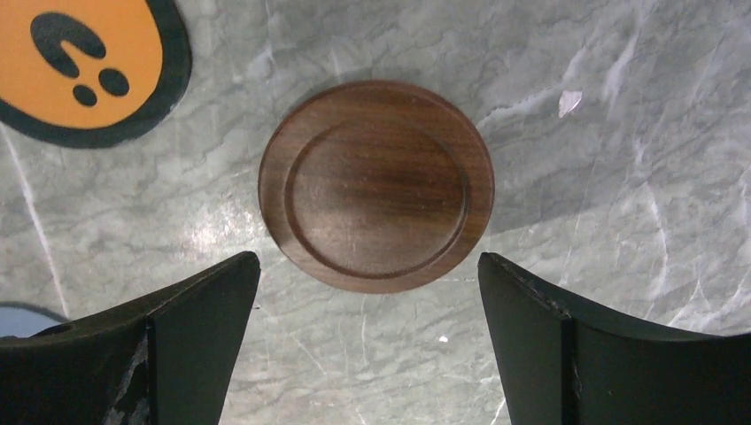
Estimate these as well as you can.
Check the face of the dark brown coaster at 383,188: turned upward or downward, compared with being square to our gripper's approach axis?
Up.

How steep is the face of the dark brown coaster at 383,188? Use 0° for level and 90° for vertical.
1°.

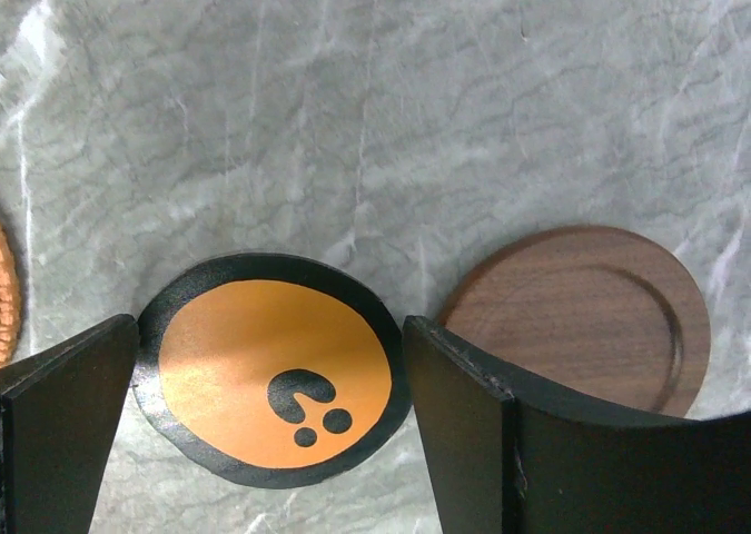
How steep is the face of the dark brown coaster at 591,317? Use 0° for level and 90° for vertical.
3°.

